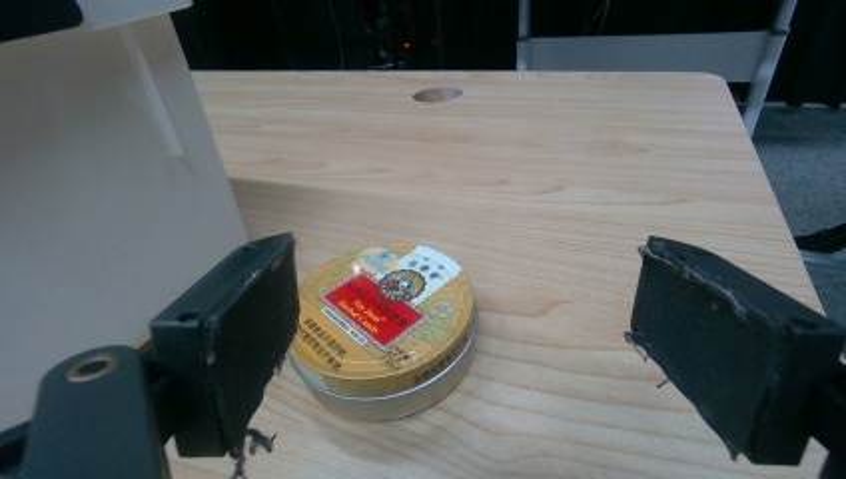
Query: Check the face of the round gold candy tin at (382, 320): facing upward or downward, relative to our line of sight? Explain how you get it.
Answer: Normal (right, down, forward): x=-0.09, y=-0.81, z=-0.58
Result: up
